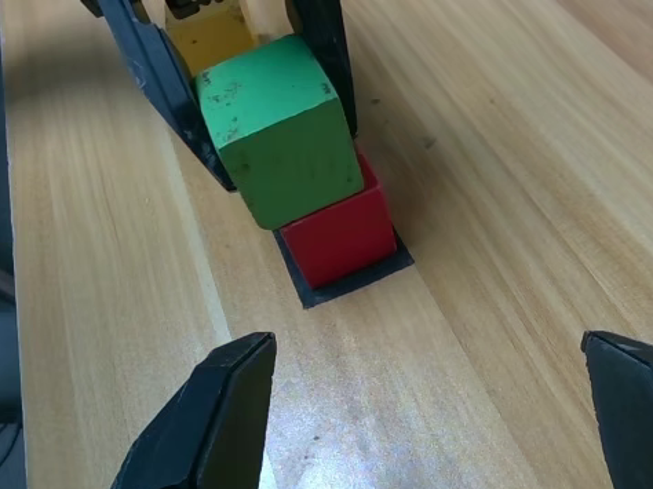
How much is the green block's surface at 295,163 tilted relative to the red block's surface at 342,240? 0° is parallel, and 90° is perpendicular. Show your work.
Normal (right, down, forward): (0.26, 0.63, -0.74)
Other normal: (0.32, 0.65, -0.69)
Result: 5°
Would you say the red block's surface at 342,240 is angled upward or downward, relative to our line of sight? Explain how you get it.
Normal (right, down, forward): (0.32, 0.65, -0.69)
Result: down
